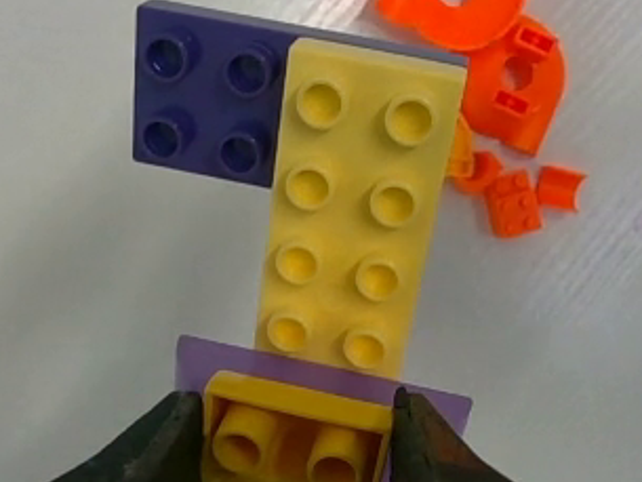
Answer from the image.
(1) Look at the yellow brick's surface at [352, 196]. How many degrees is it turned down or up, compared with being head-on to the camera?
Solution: Down by 17°.
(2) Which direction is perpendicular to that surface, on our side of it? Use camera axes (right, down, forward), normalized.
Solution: x=-0.11, y=0.34, z=-0.93
